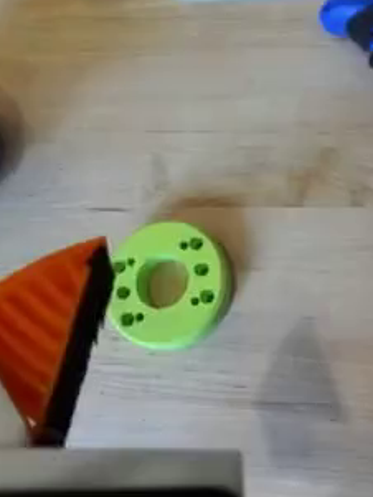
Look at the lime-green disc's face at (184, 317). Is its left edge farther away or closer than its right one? Farther away
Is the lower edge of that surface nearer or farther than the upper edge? Nearer
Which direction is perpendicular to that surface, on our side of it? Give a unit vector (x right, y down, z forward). [-0.31, -0.32, -0.90]
